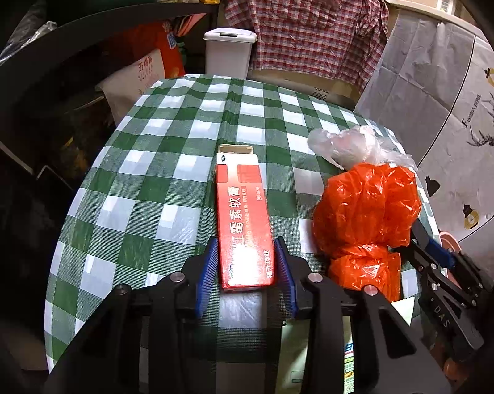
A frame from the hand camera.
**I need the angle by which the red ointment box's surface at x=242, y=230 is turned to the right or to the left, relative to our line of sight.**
to the right by 8°

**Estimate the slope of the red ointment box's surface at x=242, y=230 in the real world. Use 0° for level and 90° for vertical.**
1°

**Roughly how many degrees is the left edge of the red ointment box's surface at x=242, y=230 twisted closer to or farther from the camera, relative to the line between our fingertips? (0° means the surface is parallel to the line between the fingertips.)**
closer to the camera by 8°

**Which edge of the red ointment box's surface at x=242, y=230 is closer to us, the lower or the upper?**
the lower edge

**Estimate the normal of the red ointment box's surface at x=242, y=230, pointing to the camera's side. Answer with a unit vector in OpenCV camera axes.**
(0.14, -0.52, -0.84)

